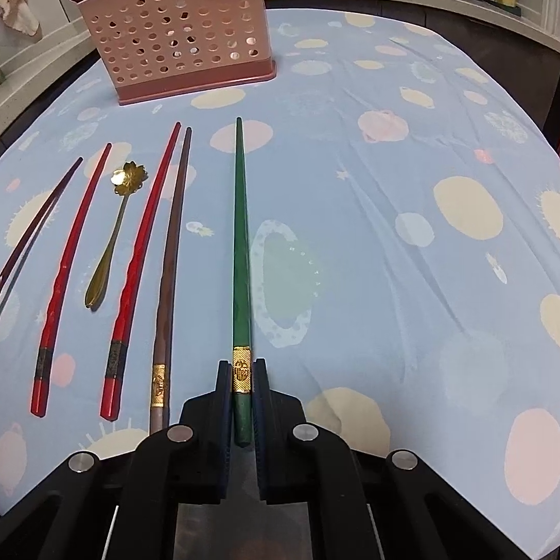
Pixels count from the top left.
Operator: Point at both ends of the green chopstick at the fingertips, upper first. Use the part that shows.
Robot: (239, 117) and (243, 446)
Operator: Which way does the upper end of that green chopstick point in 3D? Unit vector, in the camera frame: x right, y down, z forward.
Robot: (-0.08, -0.81, 0.57)
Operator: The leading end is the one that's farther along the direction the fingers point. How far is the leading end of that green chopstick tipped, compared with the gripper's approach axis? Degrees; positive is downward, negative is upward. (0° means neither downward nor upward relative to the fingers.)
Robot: -42
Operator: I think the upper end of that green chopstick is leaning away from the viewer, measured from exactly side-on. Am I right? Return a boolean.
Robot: True
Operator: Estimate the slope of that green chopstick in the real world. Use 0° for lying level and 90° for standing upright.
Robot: 4°.
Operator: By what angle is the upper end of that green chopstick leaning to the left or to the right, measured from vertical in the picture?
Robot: 1° left.
